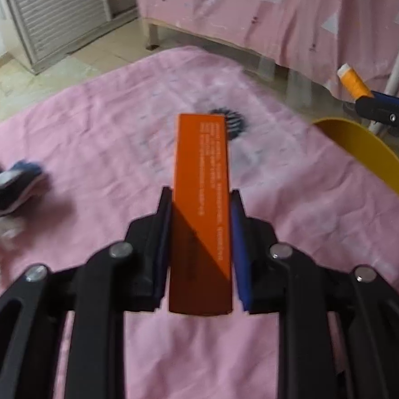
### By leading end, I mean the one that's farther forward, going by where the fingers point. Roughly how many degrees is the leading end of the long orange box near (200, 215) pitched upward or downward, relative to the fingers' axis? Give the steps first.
Ends: upper (201, 113); lower (200, 316)
Axis, lower to upper (right, down, forward): x=0.00, y=-0.91, z=0.42
Fingers: x=-0.01, y=-0.48, z=0.88
Result: upward by 36°

